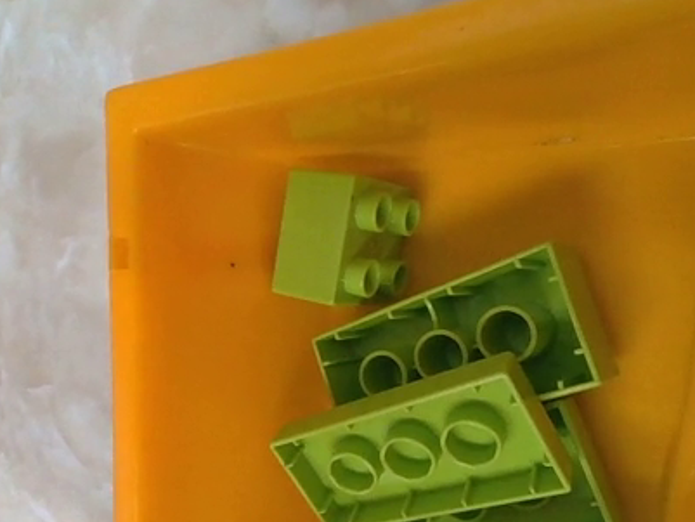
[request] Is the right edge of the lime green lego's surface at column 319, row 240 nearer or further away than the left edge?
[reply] Nearer.
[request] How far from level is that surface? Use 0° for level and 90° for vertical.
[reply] 4 deg.
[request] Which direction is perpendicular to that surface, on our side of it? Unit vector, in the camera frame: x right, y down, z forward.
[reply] [-0.46, -0.02, -0.89]
